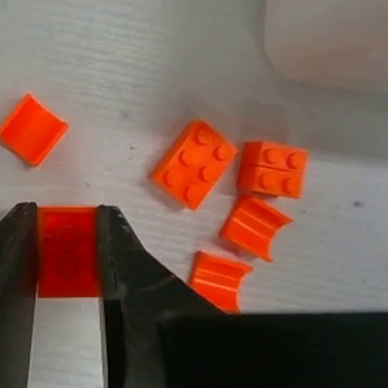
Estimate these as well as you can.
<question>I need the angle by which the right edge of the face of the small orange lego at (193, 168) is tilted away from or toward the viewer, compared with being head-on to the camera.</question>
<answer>21° away from the viewer</answer>
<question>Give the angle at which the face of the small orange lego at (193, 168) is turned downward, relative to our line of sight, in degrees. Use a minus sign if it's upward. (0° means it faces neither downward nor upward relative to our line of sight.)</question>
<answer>3</answer>
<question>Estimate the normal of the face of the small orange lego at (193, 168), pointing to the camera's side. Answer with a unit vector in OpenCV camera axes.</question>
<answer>x=0.35, y=0.09, z=-0.93</answer>
